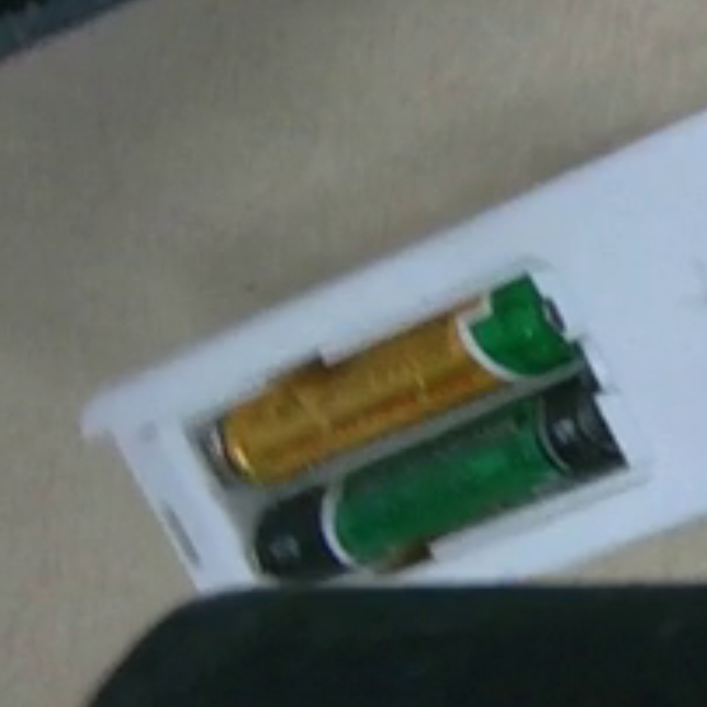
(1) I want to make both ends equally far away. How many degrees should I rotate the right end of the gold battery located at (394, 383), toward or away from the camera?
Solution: Turn it away from the camera by 45 degrees.
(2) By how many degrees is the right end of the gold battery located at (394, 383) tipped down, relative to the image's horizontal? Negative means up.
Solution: -22
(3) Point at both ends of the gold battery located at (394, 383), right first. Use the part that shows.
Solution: (558, 316) and (213, 458)
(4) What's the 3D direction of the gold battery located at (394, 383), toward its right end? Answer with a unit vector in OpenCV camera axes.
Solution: x=0.64, y=-0.28, z=-0.71
